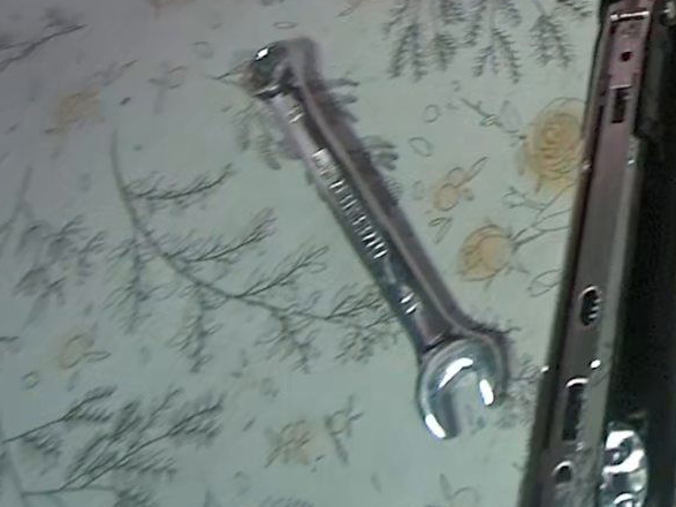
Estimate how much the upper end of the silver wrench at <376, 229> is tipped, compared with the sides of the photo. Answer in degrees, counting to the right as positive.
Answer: -31
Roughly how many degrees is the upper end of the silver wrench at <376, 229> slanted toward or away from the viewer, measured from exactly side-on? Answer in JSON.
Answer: {"direction": "away", "degrees": 34}
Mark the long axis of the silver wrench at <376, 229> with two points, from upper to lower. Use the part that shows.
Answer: <267, 46> and <485, 411>
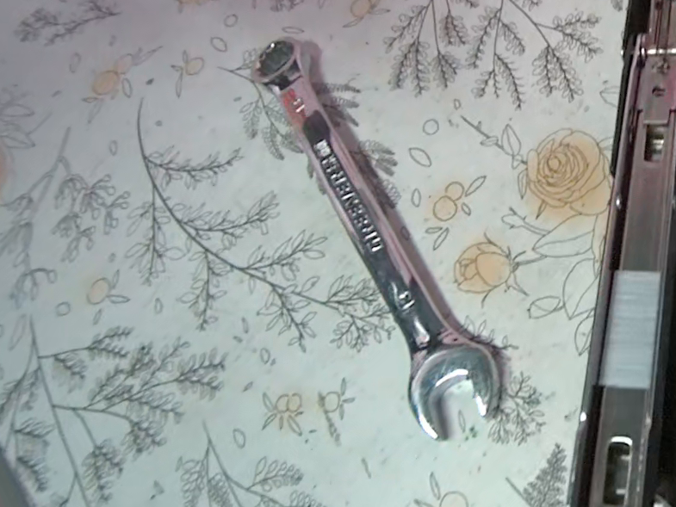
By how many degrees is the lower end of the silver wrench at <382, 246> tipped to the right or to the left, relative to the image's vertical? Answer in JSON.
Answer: {"direction": "right", "degrees": 30}
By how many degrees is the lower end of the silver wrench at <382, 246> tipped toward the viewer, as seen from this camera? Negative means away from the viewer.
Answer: 42
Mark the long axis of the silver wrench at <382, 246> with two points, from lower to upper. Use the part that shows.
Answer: <480, 419> and <267, 43>
